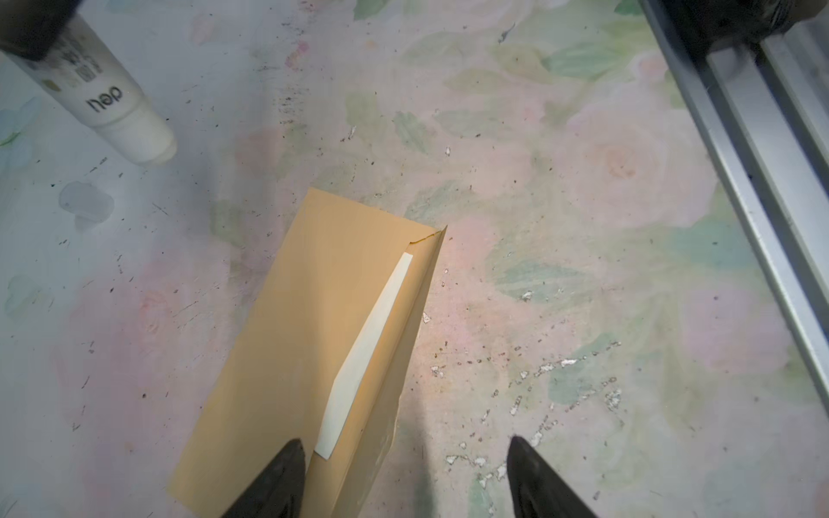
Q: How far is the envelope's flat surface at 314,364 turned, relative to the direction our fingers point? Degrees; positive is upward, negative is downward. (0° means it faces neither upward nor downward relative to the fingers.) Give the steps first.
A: Normal (right, down, forward): [-0.17, -0.31, -0.94]
Fingers: [-0.05, -0.38, 0.92]
Result: 41
